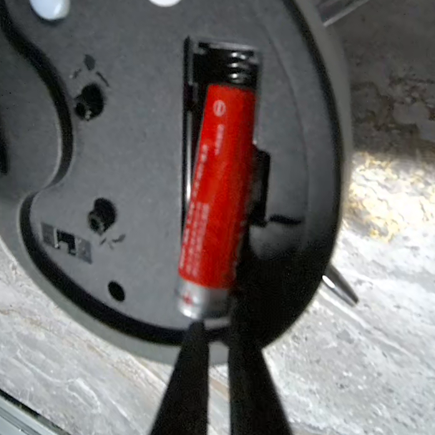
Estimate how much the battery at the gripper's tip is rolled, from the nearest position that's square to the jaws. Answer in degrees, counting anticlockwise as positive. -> -7
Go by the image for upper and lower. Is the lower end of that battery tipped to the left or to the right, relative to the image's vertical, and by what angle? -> 6 deg left
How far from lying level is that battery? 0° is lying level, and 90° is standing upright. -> 16 deg
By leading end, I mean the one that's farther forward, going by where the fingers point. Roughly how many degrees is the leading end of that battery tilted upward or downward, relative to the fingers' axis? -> 68 deg up
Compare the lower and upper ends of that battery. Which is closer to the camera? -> upper
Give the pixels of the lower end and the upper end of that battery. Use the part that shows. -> [204, 320] and [233, 50]
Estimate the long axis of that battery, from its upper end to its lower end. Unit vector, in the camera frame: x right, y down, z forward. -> [-0.11, 0.95, 0.31]
